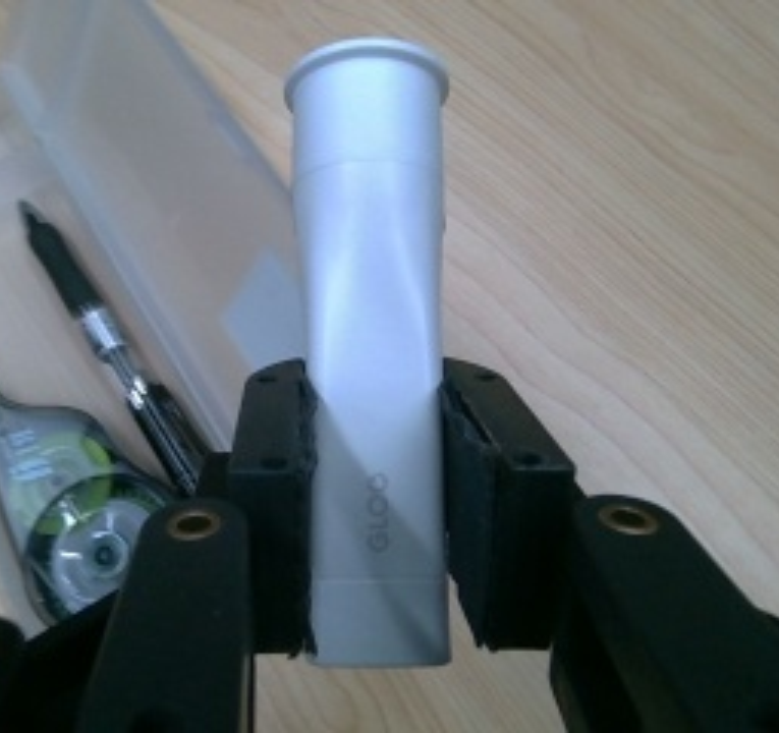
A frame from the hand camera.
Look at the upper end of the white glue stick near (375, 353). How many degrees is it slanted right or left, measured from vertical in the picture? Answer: 2° left.
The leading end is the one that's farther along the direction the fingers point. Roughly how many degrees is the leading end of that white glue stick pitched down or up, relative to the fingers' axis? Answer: 63° up.
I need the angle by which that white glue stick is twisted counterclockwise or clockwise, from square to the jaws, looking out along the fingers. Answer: 2° counterclockwise.
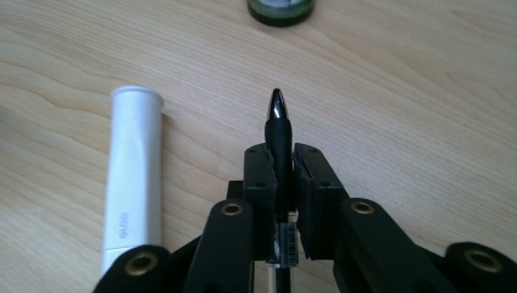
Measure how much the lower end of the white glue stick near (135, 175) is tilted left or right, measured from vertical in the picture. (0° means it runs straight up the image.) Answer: 2° left.
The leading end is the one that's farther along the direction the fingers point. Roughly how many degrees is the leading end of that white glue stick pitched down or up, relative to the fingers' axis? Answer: 52° up.
